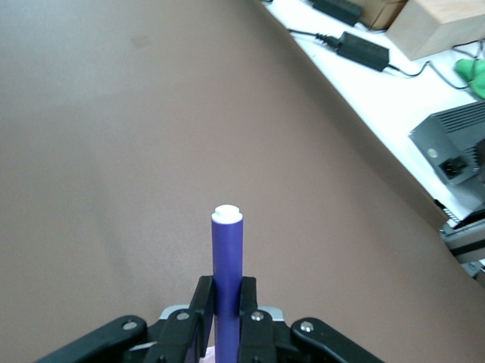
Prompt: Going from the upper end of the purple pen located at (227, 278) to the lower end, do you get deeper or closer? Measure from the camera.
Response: deeper

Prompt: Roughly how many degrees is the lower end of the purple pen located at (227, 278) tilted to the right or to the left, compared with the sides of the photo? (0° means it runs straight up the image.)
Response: left by 1 degree

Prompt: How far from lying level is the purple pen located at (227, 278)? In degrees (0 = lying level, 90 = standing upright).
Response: 44 degrees

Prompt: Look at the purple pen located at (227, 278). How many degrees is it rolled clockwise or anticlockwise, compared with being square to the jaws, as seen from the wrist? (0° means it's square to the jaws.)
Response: clockwise by 3 degrees

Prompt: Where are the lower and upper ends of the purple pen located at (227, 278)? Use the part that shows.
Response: (226, 362) and (228, 204)

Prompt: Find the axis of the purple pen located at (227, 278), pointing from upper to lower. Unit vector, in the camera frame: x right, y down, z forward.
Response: x=-0.03, y=0.96, z=0.27

